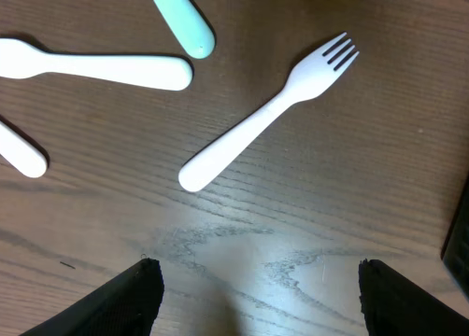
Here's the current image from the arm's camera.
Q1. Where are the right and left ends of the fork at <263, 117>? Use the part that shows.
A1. <352, 42> and <182, 186>

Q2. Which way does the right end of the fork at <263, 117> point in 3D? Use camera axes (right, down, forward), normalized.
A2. [0.74, -0.61, -0.29]

